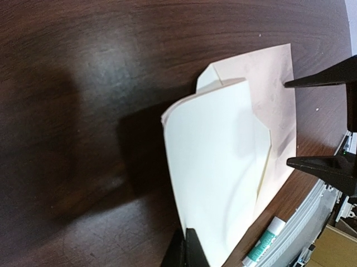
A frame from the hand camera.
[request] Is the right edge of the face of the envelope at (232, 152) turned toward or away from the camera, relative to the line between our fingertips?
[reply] away from the camera
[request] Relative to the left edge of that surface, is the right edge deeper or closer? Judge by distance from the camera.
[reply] deeper
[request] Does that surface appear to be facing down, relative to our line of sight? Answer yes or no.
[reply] yes
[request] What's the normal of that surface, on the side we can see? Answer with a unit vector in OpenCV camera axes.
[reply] (0.59, 0.17, -0.79)
